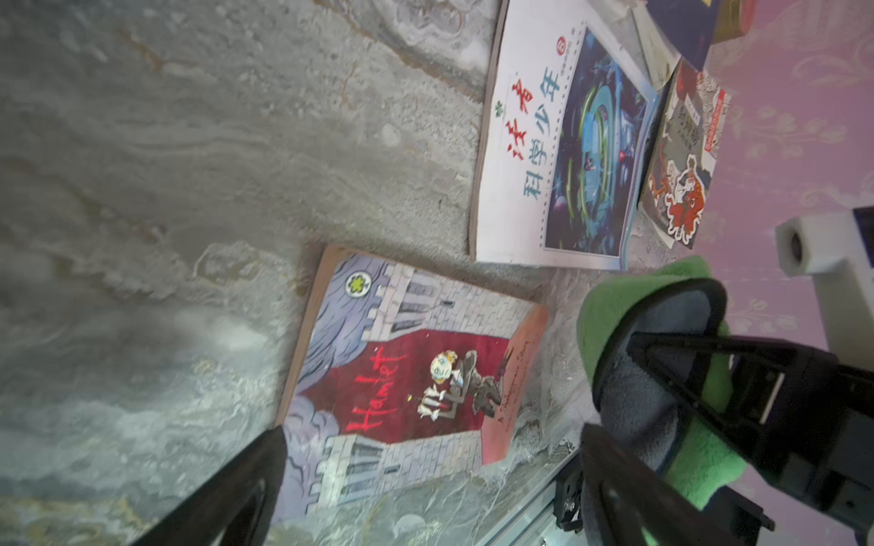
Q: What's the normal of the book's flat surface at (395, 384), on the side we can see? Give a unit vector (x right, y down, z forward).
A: x=0.59, y=0.26, z=-0.76
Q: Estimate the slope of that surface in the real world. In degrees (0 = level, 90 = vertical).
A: 4 degrees
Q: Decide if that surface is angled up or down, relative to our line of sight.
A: Down
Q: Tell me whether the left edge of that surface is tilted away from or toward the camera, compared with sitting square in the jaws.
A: Toward
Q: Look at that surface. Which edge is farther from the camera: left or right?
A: The right edge
